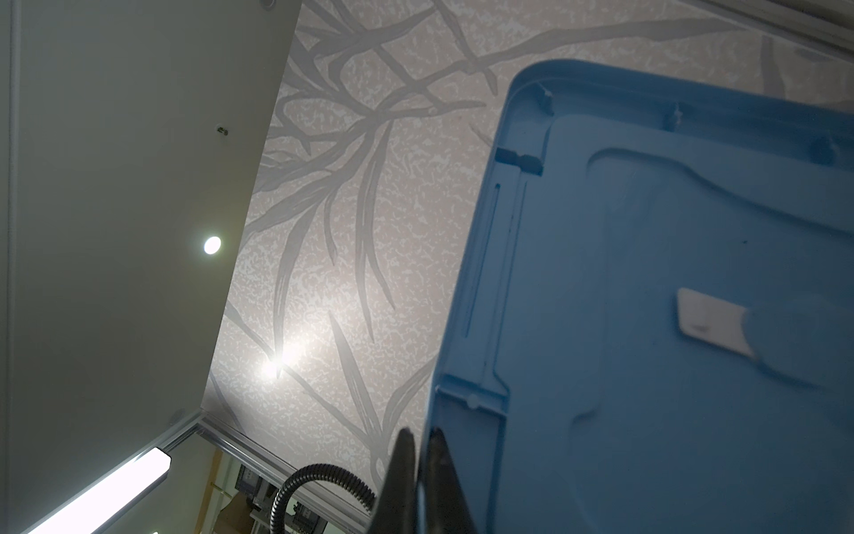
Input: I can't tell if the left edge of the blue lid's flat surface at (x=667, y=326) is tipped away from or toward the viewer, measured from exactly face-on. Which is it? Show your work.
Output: Normal (right, down, forward): x=0.08, y=-0.38, z=-0.92
Result: toward
